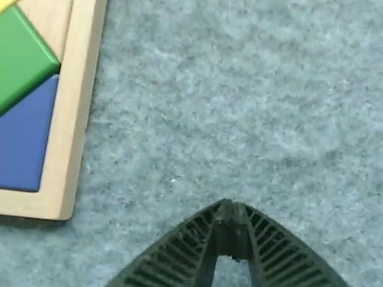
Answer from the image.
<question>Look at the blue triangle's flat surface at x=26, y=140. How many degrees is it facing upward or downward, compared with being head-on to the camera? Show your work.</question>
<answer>Normal (right, down, forward): [-0.22, -0.14, -0.97]
Result: up by 10°</answer>
